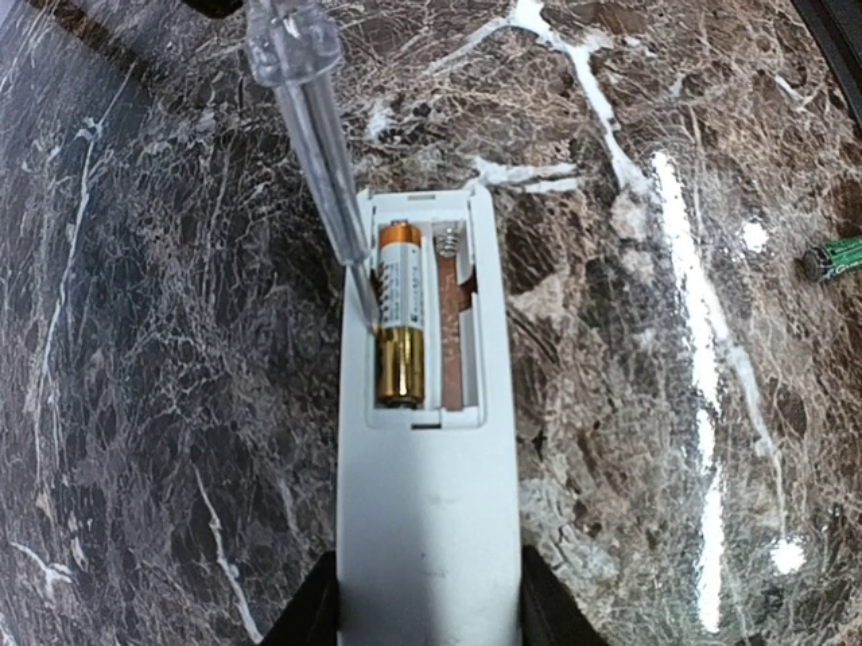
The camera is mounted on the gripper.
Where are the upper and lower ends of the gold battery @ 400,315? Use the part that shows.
399,222 and 401,407
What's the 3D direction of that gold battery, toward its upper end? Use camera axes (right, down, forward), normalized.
(-0.04, -0.93, 0.38)
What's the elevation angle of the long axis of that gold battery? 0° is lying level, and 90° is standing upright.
12°
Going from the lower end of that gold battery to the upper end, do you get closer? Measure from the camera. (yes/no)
No
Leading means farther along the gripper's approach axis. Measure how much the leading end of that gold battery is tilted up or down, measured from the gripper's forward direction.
44° up
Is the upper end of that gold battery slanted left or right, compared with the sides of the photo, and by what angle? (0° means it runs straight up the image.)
1° left
